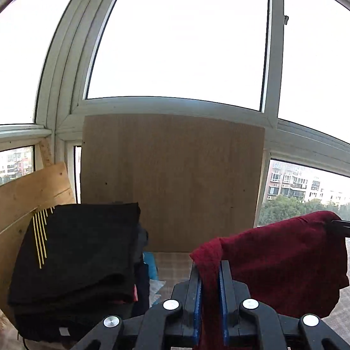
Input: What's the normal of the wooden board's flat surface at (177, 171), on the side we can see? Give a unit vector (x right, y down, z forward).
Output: x=0.05, y=0.09, z=-1.00
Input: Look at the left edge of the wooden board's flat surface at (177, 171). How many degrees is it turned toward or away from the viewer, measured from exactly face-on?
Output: Toward by 3°
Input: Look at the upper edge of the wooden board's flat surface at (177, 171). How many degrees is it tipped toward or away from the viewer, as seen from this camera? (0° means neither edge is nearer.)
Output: Toward by 4°
